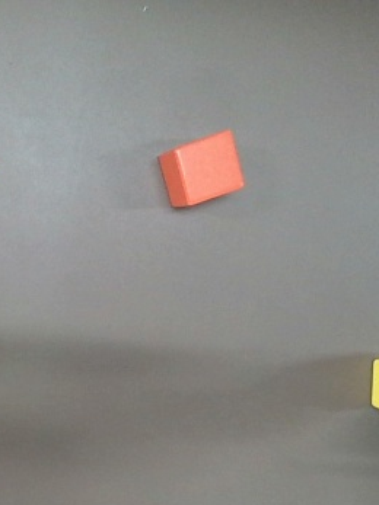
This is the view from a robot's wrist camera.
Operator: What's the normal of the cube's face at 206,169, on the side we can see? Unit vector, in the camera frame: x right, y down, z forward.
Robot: (0.32, 0.11, -0.94)
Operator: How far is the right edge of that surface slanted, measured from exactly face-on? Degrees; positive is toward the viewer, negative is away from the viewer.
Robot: -20
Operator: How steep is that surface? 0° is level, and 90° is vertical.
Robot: 3 deg.
